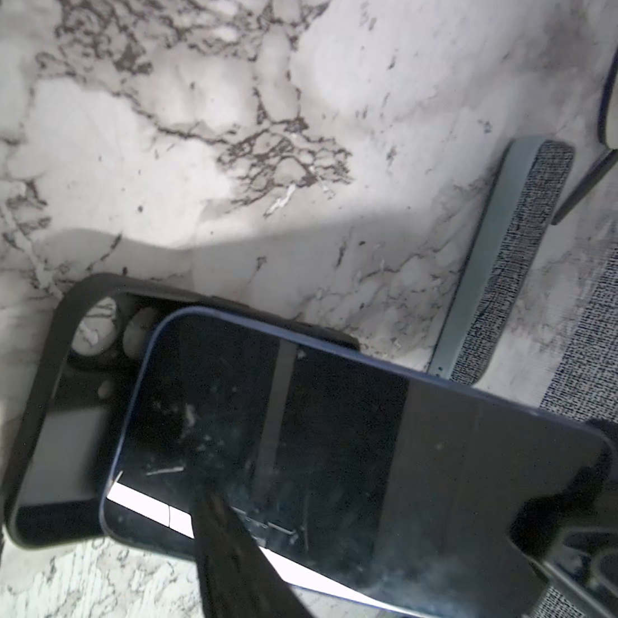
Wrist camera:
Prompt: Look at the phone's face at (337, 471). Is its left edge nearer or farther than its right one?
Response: Nearer.

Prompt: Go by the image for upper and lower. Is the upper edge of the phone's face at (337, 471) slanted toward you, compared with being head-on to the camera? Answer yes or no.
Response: Yes.

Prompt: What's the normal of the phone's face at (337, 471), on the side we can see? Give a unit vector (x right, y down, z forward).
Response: (0.56, 0.18, -0.81)

